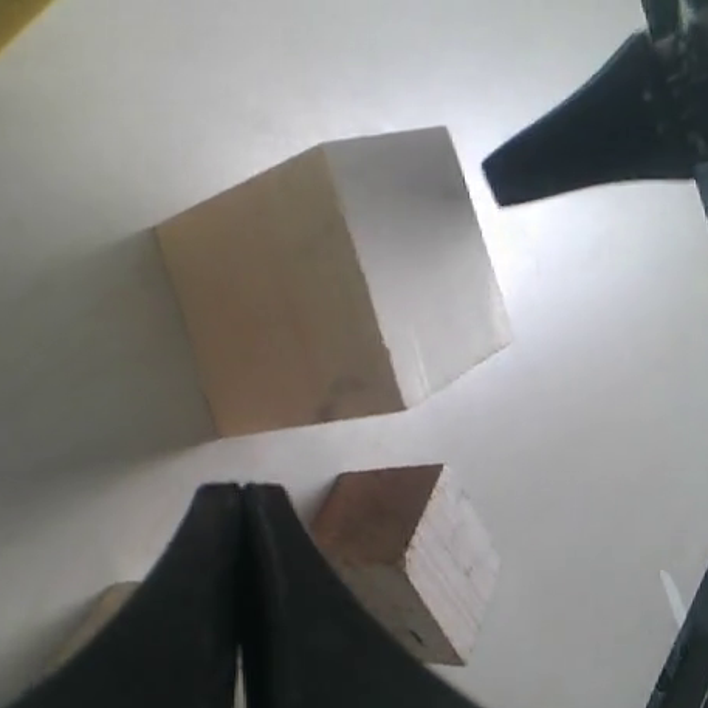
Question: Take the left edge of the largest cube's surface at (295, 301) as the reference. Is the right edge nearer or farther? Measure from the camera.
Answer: Nearer.

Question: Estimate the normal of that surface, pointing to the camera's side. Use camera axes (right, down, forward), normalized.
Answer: x=-0.62, y=0.24, z=-0.75

